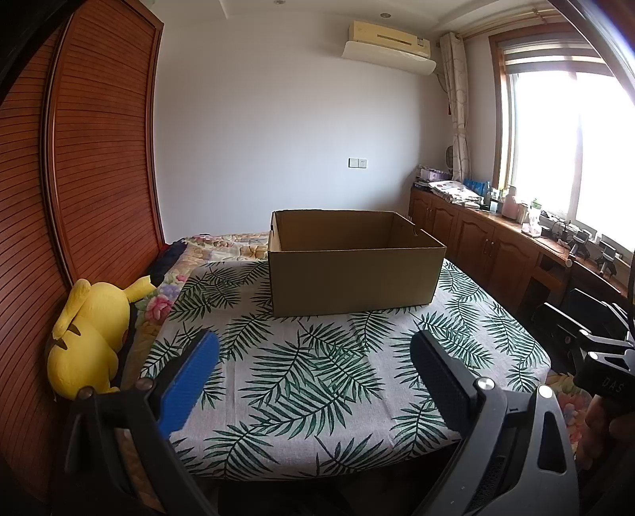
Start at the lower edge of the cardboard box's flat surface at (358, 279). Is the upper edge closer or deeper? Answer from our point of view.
Closer.

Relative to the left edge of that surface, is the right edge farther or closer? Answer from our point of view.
Farther.

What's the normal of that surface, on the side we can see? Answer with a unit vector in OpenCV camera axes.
[0.15, 0.47, -0.87]

